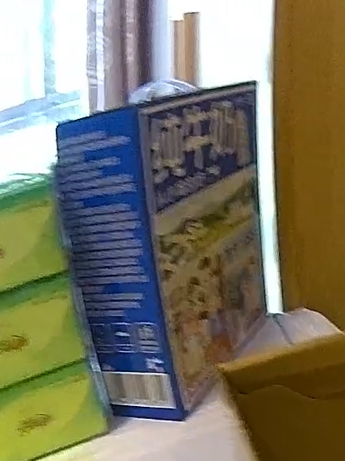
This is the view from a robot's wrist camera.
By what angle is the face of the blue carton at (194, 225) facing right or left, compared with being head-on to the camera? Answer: Right by 60°.
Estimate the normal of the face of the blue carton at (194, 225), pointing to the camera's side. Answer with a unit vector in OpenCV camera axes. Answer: (0.85, -0.01, -0.53)
